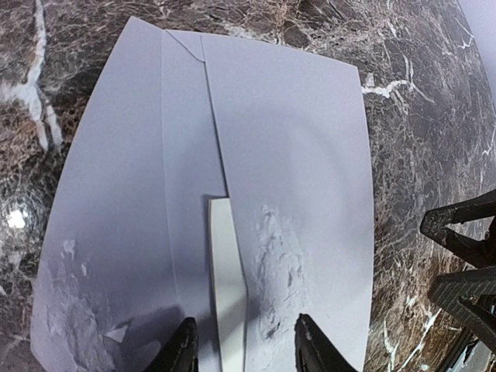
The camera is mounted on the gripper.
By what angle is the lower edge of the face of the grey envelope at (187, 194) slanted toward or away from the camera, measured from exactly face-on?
Toward by 1°.
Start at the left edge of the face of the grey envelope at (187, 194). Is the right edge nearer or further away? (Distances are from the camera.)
Further away.
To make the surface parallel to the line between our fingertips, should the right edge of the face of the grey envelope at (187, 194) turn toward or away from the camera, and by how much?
Turn it toward the camera by 25°.
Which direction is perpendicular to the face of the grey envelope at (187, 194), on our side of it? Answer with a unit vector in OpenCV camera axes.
(0.44, -0.04, -0.90)
